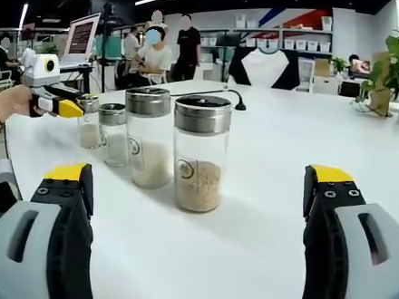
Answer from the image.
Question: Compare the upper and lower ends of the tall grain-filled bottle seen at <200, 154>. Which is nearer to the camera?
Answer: The upper end.

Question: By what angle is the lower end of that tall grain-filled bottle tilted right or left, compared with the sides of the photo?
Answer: 5° left.

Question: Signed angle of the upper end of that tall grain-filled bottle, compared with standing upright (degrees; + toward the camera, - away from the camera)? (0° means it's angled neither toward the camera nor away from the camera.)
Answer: 0

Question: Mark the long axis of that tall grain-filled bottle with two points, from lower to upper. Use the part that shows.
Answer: <195, 212> and <205, 95>

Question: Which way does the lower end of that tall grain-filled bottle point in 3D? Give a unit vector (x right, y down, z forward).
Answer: (-0.07, 0.88, 0.46)

